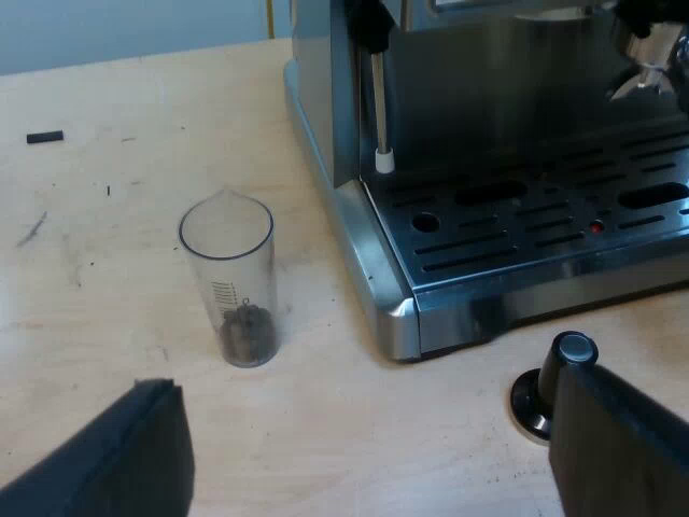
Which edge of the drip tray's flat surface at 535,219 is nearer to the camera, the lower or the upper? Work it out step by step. Normal (right, down, forward): x=0.00, y=-0.67, z=-0.74
Result: the lower edge
